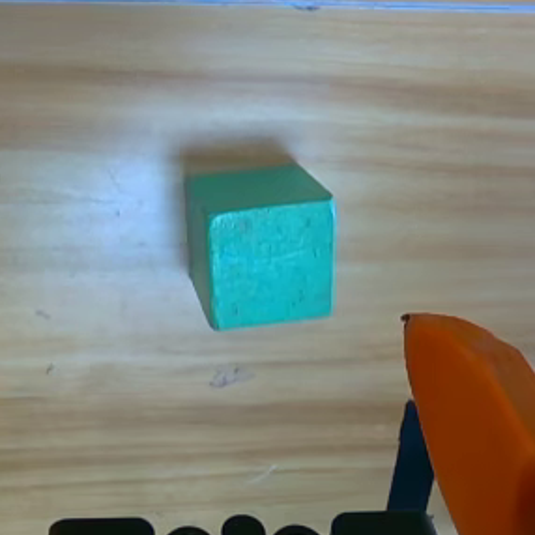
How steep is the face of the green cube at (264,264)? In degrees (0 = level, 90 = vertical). 1°
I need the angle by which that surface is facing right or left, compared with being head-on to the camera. right by 15°
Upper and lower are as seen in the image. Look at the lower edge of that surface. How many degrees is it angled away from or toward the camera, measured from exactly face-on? away from the camera by 23°
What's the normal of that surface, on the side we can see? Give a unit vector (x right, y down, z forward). (0.24, 0.38, -0.89)
